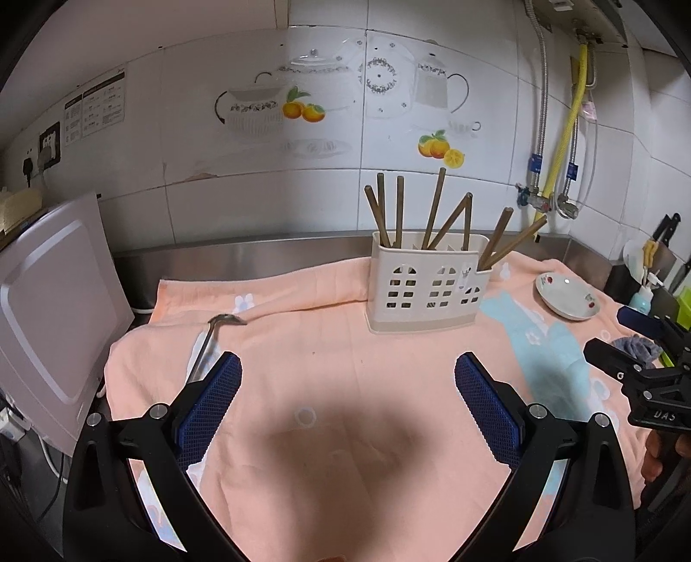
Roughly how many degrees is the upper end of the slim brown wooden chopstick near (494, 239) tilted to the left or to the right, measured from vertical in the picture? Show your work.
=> Ends: upper (510, 207); lower (477, 270)
Result: right by 27°
